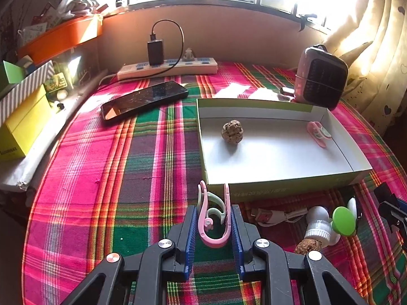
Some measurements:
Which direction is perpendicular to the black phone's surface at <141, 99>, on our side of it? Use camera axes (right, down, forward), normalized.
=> [0.02, -0.70, -0.72]
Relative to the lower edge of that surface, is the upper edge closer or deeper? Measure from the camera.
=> Deeper.
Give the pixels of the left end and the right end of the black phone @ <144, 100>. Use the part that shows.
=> <102, 117> and <187, 86>
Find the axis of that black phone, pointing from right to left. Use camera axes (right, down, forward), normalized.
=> [-0.81, 0.41, -0.42]
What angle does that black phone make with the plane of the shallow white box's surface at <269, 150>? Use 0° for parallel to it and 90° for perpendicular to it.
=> 1°.
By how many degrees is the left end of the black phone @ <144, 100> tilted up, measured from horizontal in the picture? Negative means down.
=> -20
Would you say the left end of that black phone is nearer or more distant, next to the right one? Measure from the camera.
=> Nearer.
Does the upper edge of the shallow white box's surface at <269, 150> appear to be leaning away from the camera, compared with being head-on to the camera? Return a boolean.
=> True
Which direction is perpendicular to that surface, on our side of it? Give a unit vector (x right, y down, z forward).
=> [0.02, -0.68, -0.73]
